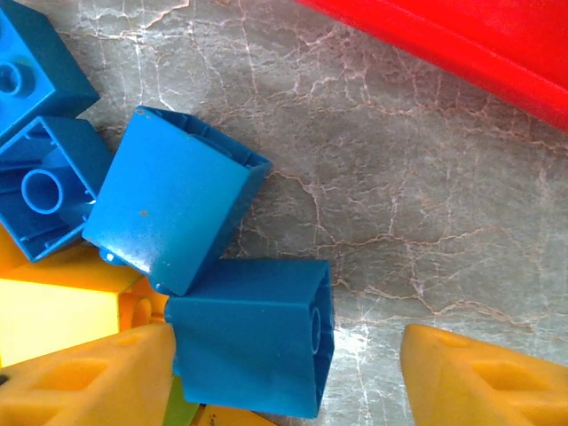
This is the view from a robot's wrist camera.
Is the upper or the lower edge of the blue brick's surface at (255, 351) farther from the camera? lower
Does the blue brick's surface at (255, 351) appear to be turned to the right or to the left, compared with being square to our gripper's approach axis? left
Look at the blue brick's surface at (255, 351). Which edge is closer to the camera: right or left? right
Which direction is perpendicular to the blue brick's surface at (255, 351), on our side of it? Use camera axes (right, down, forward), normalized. (-0.21, 0.26, -0.94)
